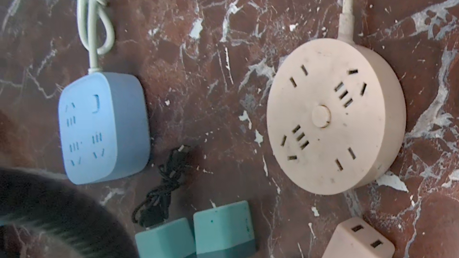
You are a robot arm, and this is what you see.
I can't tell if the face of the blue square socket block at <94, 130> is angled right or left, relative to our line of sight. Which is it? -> left
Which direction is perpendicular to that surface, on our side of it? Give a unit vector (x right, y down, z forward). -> x=-0.80, y=0.03, z=-0.60
